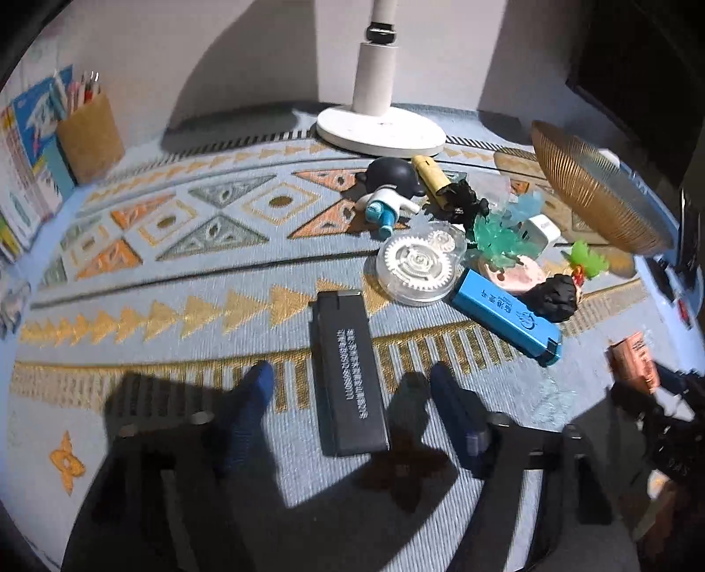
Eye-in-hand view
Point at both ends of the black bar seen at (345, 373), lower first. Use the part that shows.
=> (356, 456) and (335, 289)
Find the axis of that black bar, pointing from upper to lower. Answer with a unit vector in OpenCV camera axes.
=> (0.13, 0.83, -0.54)
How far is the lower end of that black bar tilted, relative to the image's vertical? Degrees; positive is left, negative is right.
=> -7
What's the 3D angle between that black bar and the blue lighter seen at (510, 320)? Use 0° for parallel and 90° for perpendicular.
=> 47°
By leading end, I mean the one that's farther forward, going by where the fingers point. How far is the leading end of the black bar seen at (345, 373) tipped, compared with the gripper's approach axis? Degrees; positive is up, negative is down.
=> 43
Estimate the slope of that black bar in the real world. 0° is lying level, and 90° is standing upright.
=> 3°
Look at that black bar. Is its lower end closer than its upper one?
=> Yes
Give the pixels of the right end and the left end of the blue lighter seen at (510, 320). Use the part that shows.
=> (562, 356) and (455, 285)
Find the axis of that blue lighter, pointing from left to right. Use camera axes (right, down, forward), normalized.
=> (0.81, 0.50, -0.29)
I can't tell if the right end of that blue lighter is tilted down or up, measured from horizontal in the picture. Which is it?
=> Down
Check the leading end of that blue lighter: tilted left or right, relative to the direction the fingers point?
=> Left
